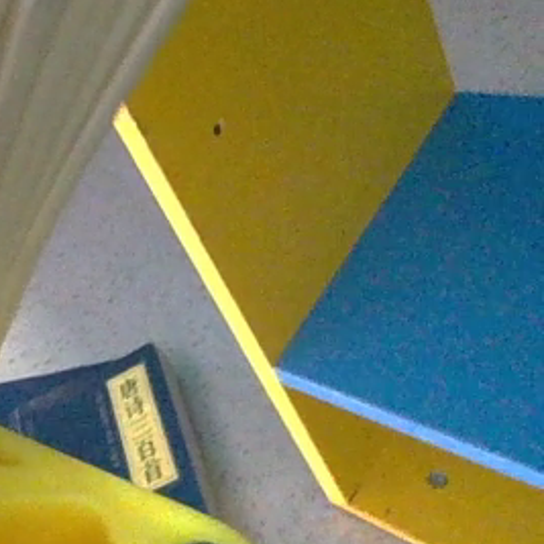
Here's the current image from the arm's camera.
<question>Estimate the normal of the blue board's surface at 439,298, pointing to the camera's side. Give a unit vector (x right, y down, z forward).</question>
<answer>[-0.27, -0.62, -0.74]</answer>
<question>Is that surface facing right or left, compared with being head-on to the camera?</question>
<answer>left</answer>
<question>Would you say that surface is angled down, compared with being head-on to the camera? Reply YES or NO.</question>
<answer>NO</answer>
